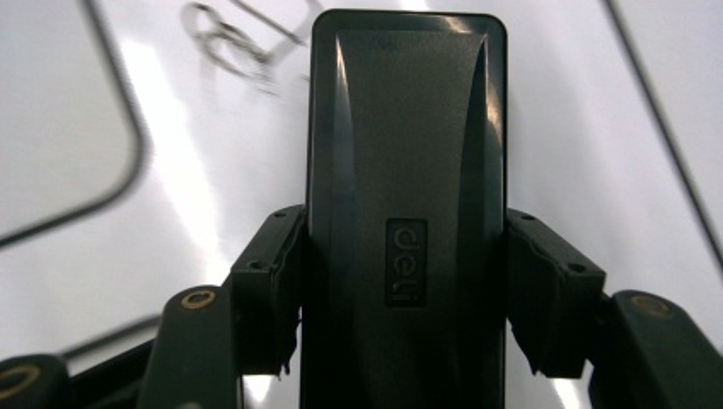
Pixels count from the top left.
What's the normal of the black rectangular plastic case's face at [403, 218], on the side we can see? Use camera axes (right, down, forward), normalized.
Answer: [-0.02, -0.06, -1.00]
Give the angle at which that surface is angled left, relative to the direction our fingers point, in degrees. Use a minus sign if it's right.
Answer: 2
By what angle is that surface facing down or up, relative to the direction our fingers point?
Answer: up by 21 deg
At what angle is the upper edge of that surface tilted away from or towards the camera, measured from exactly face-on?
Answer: away by 1 deg
